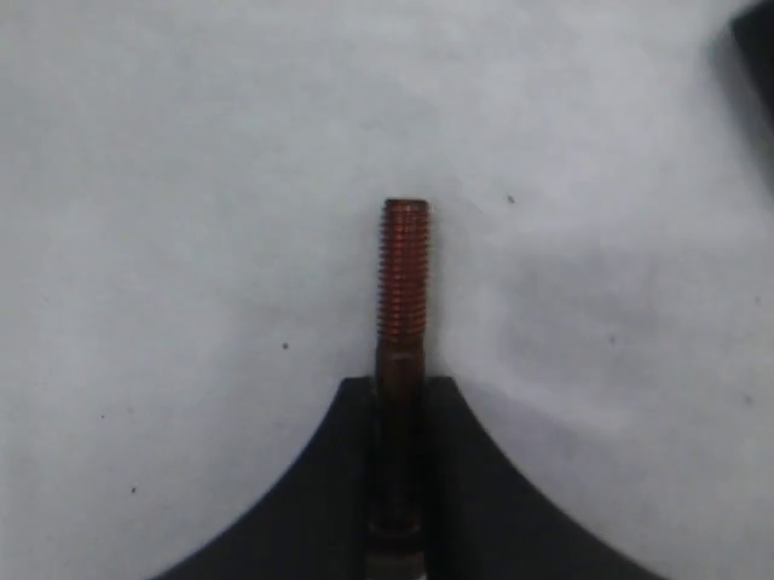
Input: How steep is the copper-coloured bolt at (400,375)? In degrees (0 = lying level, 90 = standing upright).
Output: 15°
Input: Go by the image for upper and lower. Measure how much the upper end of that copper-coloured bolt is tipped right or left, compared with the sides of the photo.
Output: right by 2°
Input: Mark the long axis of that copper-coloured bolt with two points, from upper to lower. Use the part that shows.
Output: (405,199) and (394,576)
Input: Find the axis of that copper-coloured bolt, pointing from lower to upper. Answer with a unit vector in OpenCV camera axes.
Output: (0.03, -1.00, 0.00)
